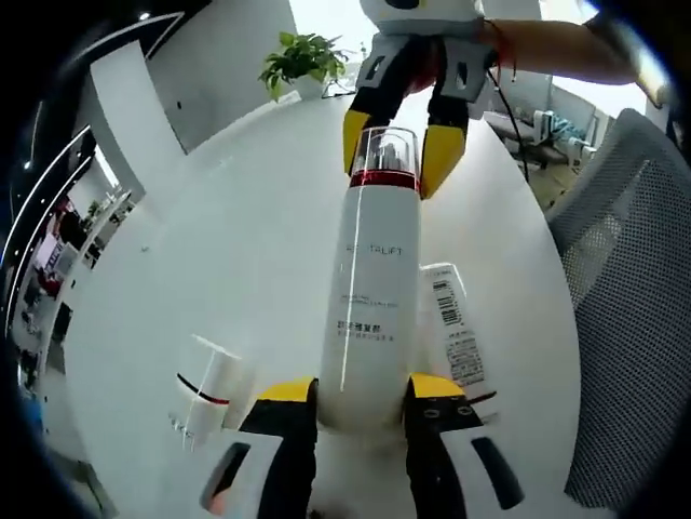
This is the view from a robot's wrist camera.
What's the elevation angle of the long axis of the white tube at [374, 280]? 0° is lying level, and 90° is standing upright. 22°
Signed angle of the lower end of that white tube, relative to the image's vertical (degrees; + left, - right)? 6
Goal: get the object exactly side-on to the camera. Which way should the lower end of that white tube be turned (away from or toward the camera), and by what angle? turn it 18° away from the camera
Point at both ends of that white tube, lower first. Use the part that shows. [355, 433] and [387, 127]
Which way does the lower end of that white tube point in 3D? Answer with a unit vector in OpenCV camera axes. (-0.13, 0.96, -0.26)
